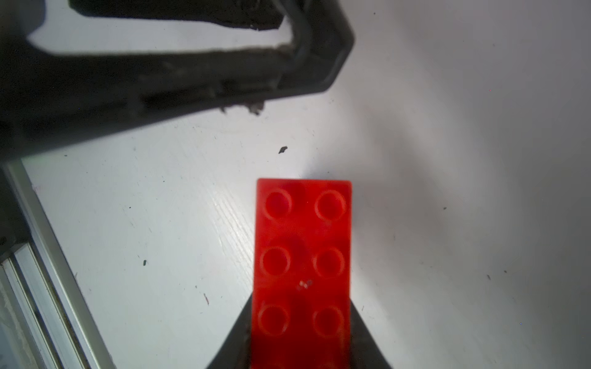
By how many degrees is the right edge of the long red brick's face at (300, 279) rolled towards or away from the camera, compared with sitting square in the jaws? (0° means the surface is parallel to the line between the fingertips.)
0°
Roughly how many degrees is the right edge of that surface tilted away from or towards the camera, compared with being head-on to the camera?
1° away
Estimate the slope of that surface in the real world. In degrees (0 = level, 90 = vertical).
9°
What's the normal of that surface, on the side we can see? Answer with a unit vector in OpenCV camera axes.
(0.00, -0.05, -1.00)
